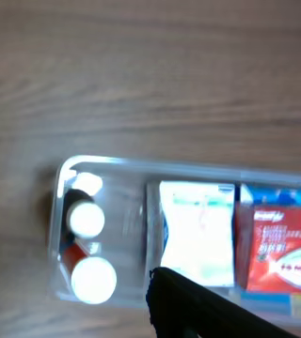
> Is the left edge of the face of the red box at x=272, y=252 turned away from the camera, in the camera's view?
Nope.
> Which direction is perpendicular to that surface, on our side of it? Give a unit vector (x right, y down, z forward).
[0.46, 0.02, -0.89]
